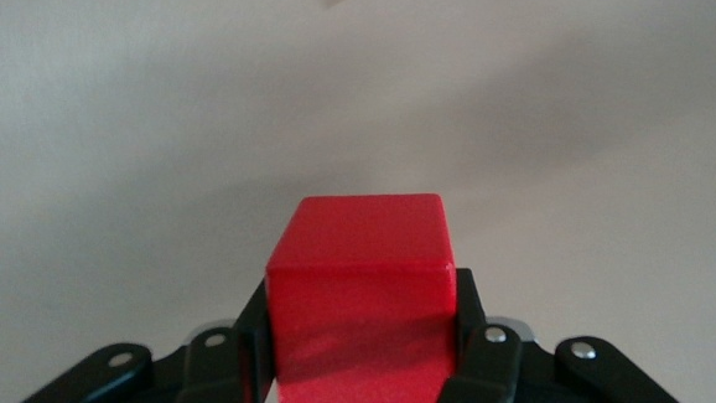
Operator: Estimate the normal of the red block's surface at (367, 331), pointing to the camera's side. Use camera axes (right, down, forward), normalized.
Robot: [-0.12, 0.35, -0.93]
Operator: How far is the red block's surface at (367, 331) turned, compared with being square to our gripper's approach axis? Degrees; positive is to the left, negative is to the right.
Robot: 2
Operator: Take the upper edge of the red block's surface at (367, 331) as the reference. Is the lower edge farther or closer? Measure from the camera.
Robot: farther
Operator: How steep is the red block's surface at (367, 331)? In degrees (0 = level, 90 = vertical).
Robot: 8°
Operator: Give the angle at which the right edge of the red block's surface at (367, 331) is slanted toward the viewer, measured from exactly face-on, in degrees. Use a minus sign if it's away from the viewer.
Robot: 7
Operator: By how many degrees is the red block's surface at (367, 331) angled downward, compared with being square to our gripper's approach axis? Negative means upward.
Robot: 5
